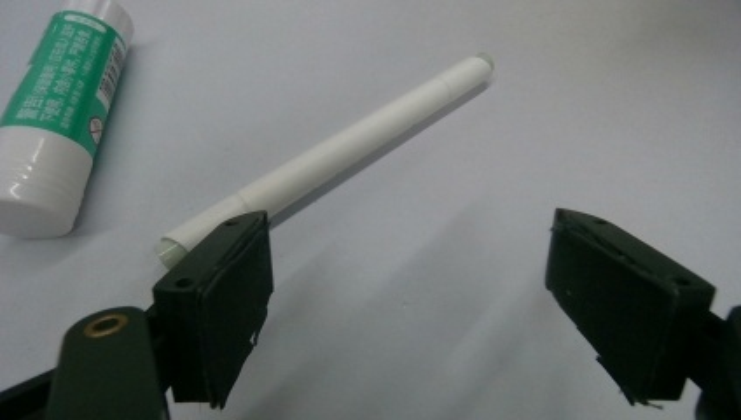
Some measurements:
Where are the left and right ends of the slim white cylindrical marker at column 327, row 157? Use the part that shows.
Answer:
column 157, row 254 and column 493, row 64
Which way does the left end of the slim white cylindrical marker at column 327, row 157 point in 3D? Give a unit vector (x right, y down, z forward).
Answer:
x=-0.78, y=0.51, z=-0.35
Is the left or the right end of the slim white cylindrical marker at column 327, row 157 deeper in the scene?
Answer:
Right.
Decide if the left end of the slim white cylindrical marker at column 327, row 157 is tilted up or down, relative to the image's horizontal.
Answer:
Down.
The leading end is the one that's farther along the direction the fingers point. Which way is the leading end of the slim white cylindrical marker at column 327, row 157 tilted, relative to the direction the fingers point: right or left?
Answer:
Right.
